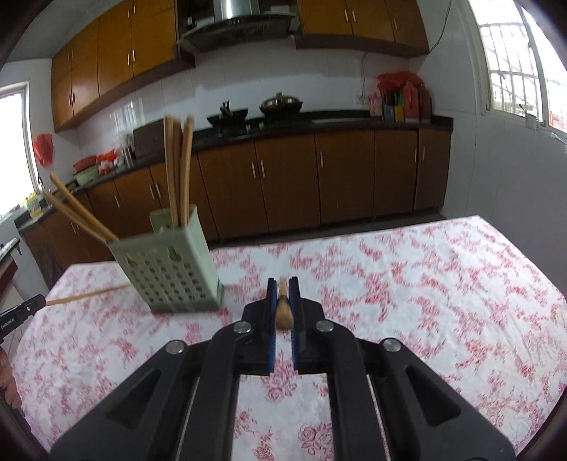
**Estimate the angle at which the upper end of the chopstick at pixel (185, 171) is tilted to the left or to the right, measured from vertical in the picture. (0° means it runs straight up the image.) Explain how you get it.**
Ends: upper (190, 116); lower (184, 226)
Result: 3 degrees right

